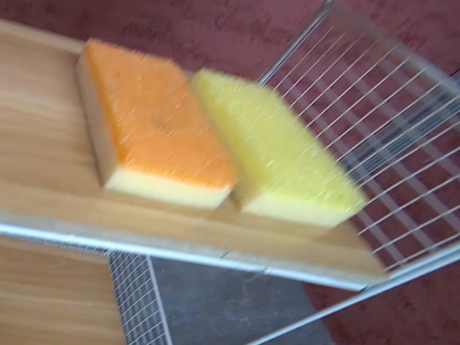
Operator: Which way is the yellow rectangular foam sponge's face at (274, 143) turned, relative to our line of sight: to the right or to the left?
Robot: Right.
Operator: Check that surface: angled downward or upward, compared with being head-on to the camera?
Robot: Up.
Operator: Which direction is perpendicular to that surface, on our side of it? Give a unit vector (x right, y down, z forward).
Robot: [0.60, -0.68, -0.42]
